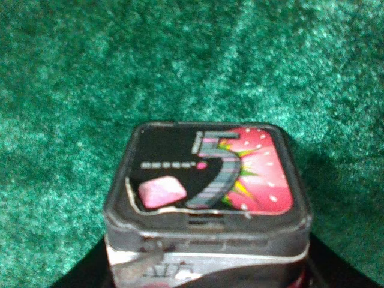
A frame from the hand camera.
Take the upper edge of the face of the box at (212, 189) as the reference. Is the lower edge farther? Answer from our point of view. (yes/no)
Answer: No.
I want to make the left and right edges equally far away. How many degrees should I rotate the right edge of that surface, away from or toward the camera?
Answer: Turn it toward the camera by 3°.
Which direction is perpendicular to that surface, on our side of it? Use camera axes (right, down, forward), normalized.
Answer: (0.00, -0.79, -0.62)
